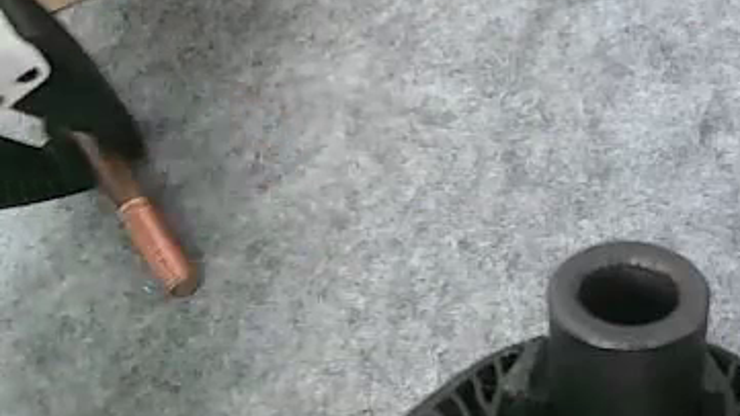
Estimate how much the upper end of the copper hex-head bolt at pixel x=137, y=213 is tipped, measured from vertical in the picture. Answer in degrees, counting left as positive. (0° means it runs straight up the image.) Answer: 33
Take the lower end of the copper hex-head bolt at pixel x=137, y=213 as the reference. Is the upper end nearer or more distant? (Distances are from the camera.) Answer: More distant
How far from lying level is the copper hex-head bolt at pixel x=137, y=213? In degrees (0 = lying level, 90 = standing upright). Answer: 11°
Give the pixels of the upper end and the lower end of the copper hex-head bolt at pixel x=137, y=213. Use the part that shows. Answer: x=82, y=128 and x=189, y=294
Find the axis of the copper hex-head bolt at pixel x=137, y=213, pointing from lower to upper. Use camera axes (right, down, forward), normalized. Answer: x=-0.52, y=-0.77, z=0.37
